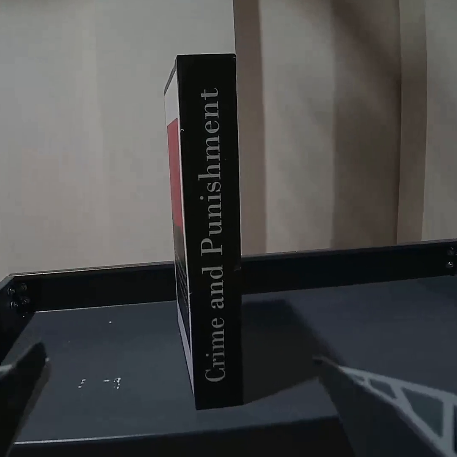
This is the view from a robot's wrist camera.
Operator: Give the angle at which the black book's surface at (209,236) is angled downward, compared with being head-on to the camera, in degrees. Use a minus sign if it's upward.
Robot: 12
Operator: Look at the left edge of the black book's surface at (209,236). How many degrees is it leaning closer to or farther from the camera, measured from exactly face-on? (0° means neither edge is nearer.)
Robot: Closer by 6°.
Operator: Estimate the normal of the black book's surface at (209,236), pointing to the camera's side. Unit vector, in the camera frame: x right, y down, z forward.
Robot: x=0.15, y=0.20, z=-0.97
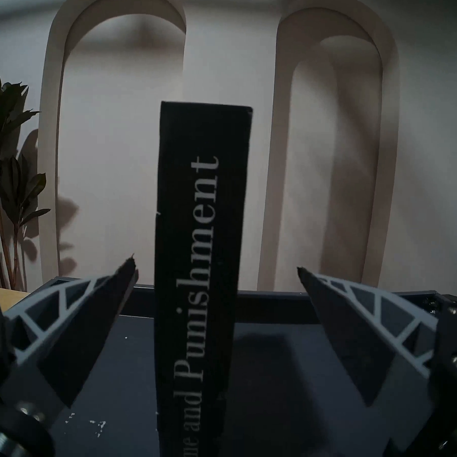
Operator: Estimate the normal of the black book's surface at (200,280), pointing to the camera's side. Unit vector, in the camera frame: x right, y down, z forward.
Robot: x=0.03, y=0.24, z=-0.97
